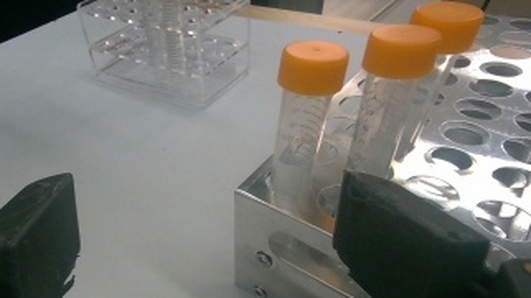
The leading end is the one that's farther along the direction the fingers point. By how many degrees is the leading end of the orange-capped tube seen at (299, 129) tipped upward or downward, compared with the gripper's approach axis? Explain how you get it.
Ends: lower (281, 209); upper (319, 41)
Axis, upper to lower (right, down, forward): [-0.11, 0.80, 0.60]
Fingers: [-0.22, -0.18, 0.96]
Result: 63° down.
